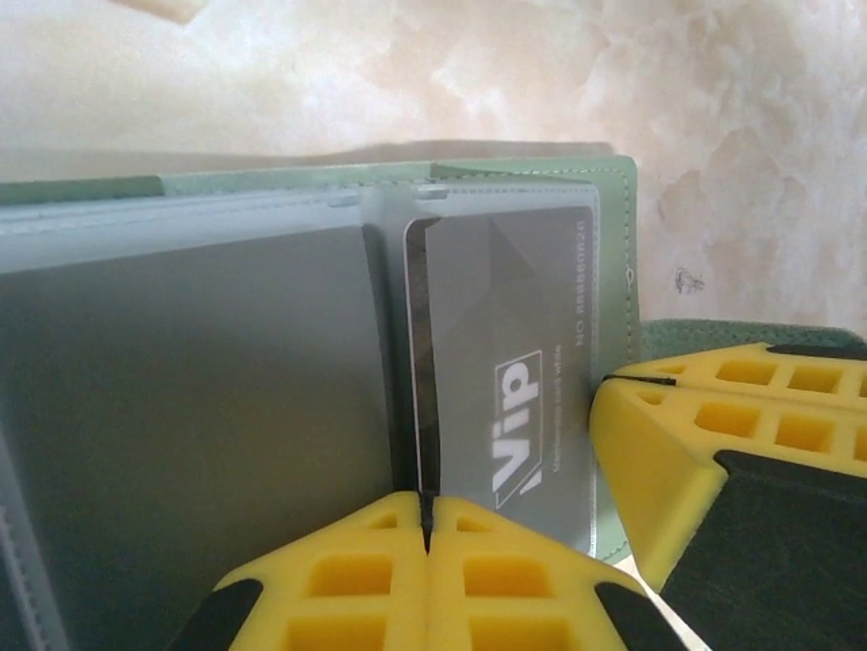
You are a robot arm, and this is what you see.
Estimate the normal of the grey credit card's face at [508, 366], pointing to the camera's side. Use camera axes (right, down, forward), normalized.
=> (0.68, 0.10, -0.73)
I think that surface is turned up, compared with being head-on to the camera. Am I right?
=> no
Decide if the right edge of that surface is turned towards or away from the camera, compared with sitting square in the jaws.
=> away from the camera
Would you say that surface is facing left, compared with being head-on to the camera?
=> no
